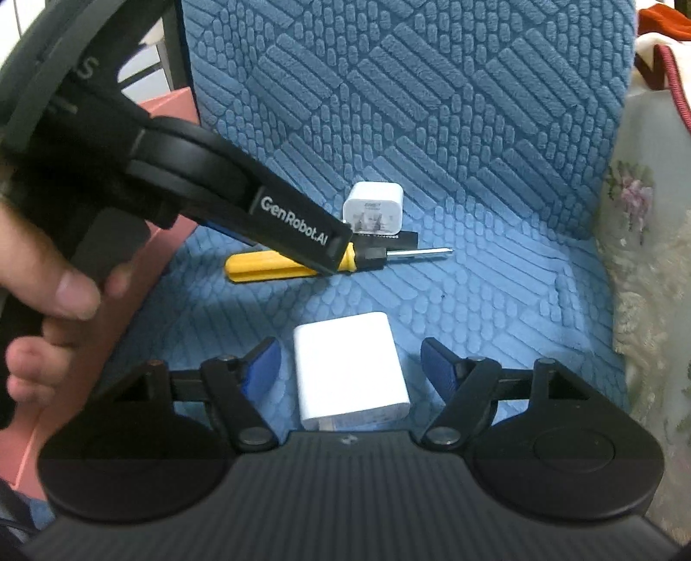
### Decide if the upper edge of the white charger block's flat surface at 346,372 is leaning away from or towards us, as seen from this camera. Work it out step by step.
Normal (right, down, forward): x=-0.09, y=-0.66, z=-0.74
Result: Away

